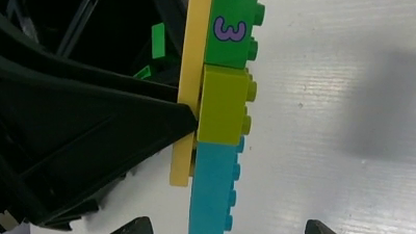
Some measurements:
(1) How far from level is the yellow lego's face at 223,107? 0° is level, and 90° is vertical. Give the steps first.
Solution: Normal (right, down, forward): [0.03, 0.32, -0.95]
Up: [-0.72, -0.02, -0.70]
Result: 51 degrees
